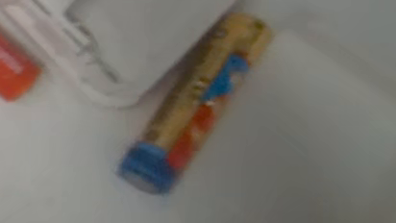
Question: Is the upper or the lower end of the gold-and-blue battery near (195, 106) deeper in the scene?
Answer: the upper end

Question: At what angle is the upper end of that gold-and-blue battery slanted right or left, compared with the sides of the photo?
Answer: 33 deg right

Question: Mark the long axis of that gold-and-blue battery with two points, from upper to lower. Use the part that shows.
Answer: (253, 16) and (140, 189)

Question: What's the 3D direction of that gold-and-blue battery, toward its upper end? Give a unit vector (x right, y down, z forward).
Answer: x=0.45, y=-0.81, z=0.37

